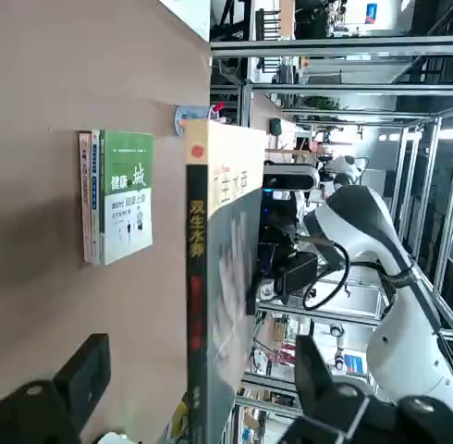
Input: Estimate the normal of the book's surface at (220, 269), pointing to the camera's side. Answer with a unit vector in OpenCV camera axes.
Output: x=0.98, y=0.05, z=-0.21
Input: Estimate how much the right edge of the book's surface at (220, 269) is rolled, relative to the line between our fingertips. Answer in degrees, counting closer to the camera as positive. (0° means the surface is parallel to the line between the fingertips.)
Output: -78
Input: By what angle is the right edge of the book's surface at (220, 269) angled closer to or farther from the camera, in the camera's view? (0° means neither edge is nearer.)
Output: Farther by 77°.
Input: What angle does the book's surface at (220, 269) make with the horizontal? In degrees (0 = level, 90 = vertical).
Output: 4°.
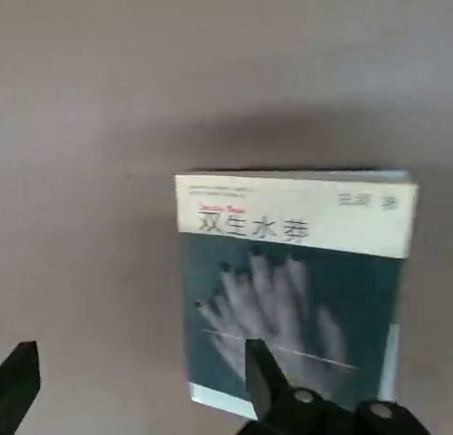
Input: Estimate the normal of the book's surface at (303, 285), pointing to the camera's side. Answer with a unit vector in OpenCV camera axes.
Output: x=-0.32, y=0.30, z=-0.90
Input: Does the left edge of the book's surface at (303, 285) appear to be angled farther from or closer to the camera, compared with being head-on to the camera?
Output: Farther.
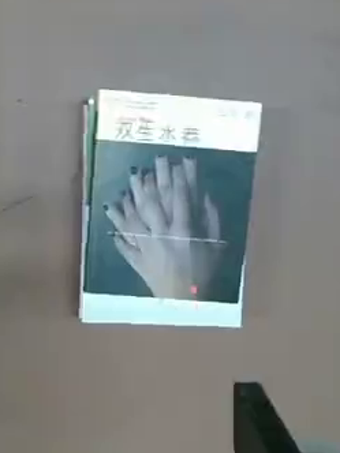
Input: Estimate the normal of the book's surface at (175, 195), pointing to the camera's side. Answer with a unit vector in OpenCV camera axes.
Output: x=0.11, y=0.20, z=-0.97
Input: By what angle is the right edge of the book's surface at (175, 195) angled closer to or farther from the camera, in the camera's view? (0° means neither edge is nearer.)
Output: Farther by 7°.
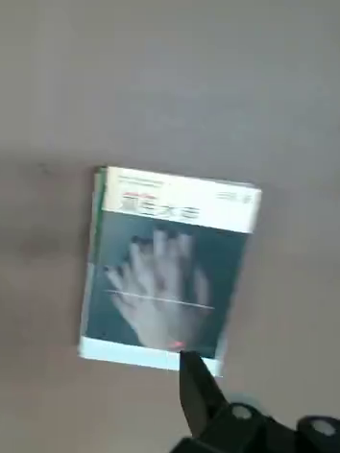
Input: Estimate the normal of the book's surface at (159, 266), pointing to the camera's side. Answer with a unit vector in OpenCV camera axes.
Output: x=0.11, y=0.24, z=-0.96
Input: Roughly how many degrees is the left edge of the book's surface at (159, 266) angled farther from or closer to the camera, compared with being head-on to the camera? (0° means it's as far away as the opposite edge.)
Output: Closer by 5°.
